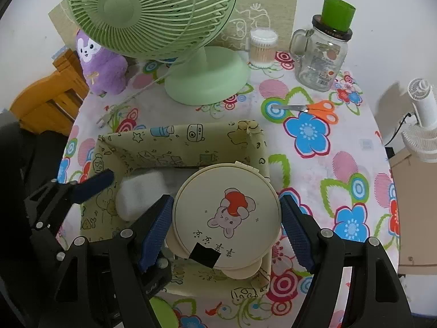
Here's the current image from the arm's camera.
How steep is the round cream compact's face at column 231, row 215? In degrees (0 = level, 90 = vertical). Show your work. Normal (right, down, forward): (-0.08, -0.23, -0.97)
Up: (-0.11, -0.35, -0.93)
Result: 7°.
